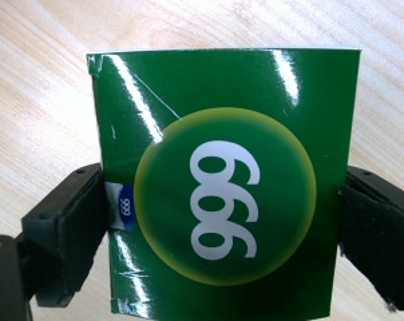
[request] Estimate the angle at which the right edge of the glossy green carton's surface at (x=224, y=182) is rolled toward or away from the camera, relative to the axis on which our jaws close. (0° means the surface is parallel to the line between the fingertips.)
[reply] toward by 4°
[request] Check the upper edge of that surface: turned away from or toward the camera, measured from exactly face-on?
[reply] toward
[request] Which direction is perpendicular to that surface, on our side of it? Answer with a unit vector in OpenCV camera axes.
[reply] (-0.02, 0.21, -0.98)
